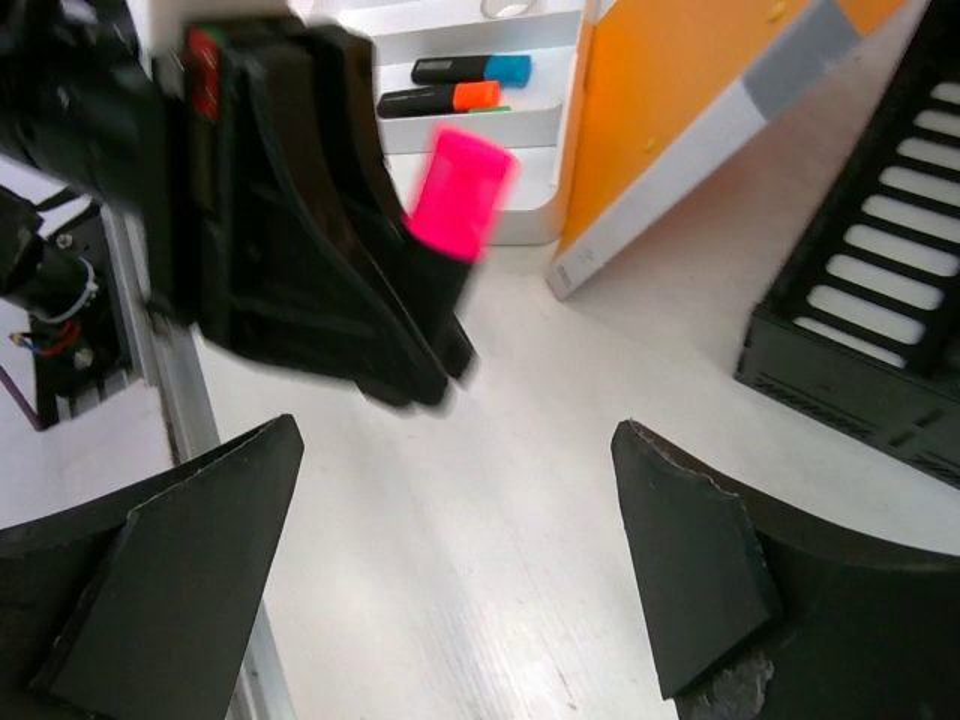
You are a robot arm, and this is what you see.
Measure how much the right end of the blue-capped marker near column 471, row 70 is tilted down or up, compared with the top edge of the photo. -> Up by 1°
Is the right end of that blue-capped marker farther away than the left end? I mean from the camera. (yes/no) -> No
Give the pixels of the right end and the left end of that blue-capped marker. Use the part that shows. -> column 531, row 69 and column 411, row 70
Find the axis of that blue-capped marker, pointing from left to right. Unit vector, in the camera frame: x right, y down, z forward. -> x=0.90, y=0.19, z=-0.40
